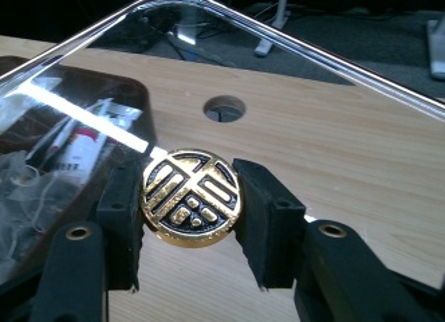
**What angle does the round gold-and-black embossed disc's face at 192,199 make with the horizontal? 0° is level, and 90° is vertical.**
9 deg

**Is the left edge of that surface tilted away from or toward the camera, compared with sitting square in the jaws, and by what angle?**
7 deg away

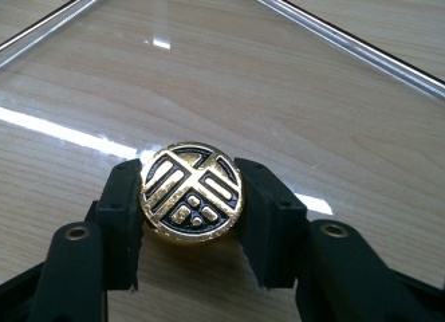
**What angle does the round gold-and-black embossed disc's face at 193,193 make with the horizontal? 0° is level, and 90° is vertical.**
5 deg

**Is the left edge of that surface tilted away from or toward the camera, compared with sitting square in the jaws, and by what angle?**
5 deg away

